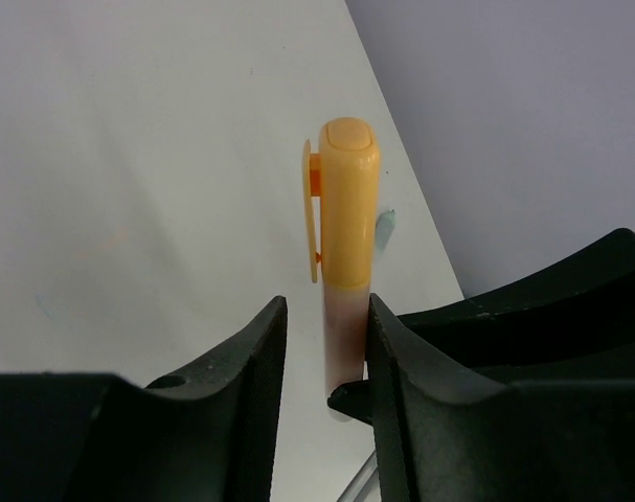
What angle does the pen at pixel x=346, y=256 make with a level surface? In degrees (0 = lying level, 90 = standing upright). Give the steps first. Ends: upper x=346, y=118; lower x=346, y=395
Axis, lower to upper (right, down, forward): (-0.05, -0.78, -0.63)
Up: (0.71, -0.26, -0.65)
Result: 35°
